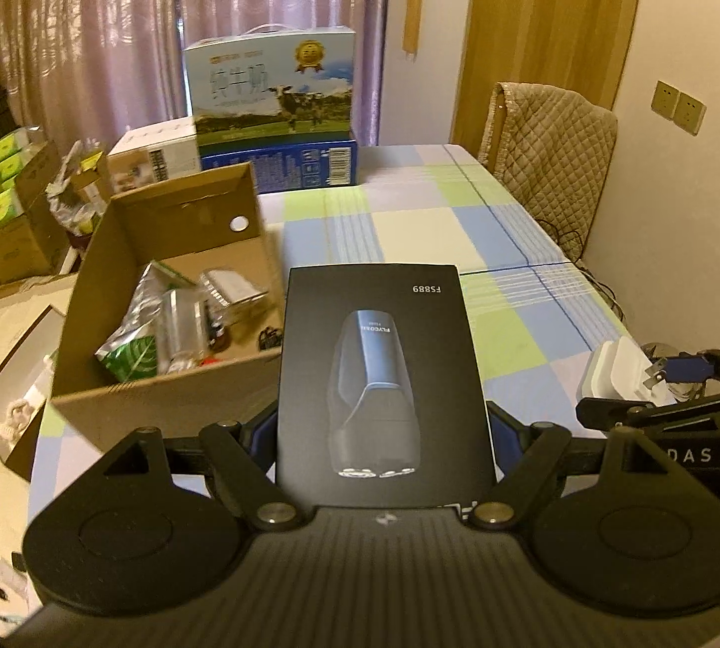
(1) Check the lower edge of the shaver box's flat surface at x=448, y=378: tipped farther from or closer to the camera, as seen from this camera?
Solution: closer to the camera
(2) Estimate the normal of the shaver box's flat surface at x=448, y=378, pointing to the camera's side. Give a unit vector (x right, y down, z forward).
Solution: [0.00, -0.52, -0.85]
